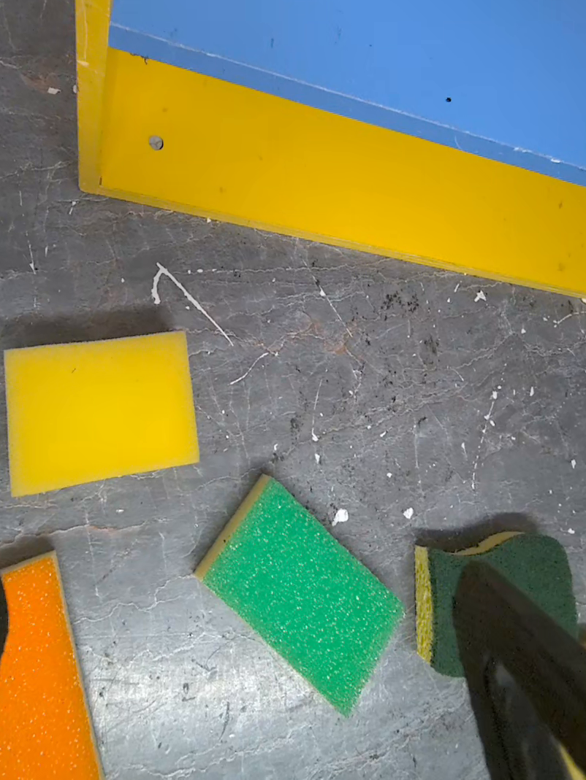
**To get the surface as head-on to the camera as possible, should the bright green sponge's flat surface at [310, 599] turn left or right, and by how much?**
turn it 25 deg left

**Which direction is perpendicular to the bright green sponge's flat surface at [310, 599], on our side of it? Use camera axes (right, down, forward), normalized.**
x=0.39, y=-0.07, z=-0.92

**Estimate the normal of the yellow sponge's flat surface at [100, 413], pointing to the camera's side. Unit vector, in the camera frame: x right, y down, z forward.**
x=0.40, y=-0.06, z=-0.91

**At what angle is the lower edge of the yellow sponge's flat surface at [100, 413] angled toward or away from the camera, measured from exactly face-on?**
1 deg toward

